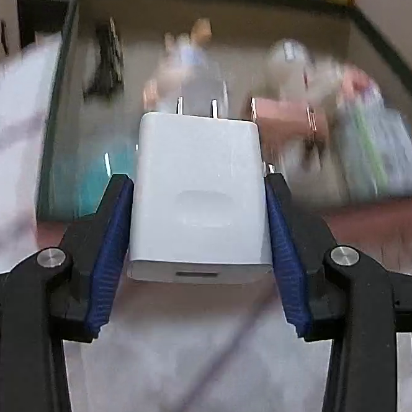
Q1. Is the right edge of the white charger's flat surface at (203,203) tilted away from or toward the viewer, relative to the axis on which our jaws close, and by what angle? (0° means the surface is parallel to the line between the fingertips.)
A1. 5° away.

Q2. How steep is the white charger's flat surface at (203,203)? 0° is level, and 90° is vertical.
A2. 12°.

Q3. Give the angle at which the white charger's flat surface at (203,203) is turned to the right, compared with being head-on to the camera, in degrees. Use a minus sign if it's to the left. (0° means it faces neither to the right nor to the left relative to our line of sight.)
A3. 7

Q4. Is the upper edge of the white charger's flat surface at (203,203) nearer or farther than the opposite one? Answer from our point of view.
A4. Farther.

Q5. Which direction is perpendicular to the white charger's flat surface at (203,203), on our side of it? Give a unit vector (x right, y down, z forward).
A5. [0.13, -0.35, -0.93]

